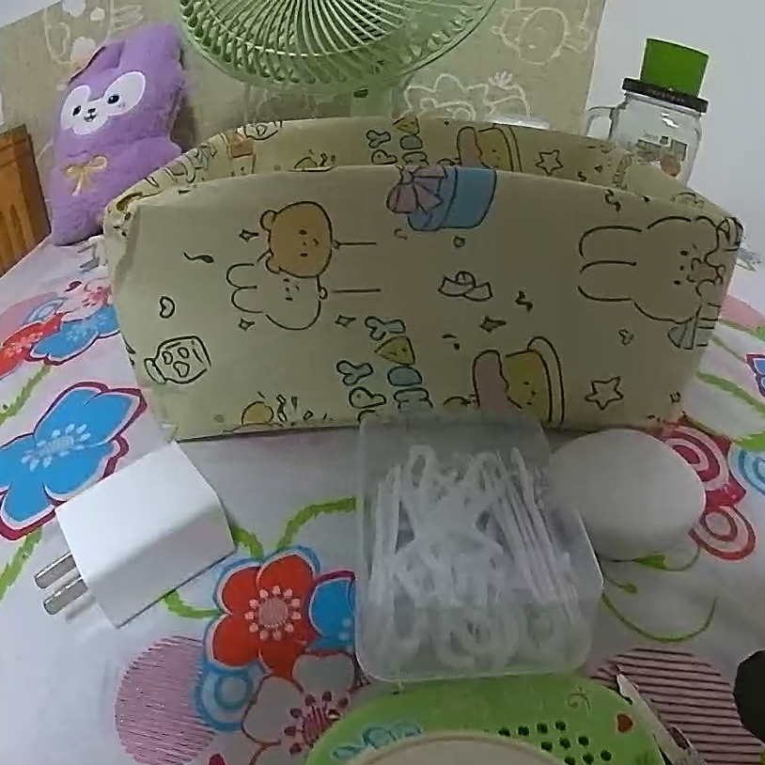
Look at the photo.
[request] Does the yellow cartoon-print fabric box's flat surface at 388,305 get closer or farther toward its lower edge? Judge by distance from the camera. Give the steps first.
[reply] Normal (right, down, forward): (-0.01, 0.58, -0.81)
Result: farther
